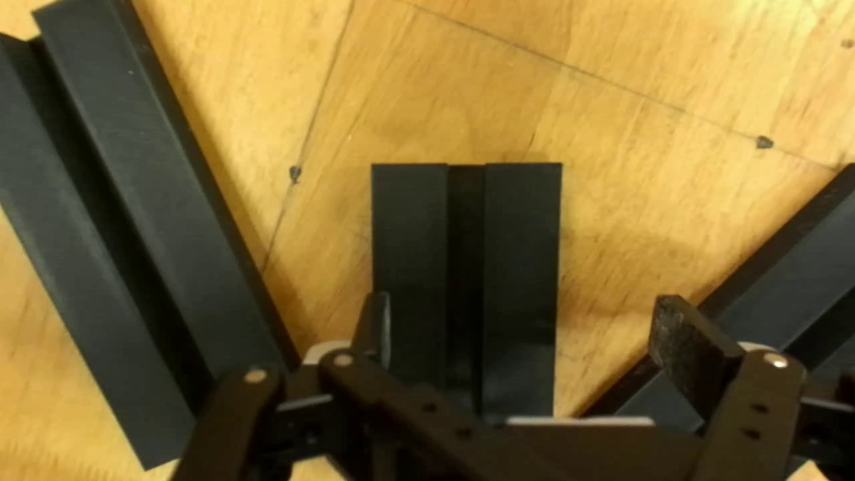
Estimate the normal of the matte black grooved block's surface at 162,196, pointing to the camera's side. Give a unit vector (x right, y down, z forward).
[0.01, 0.13, -0.99]
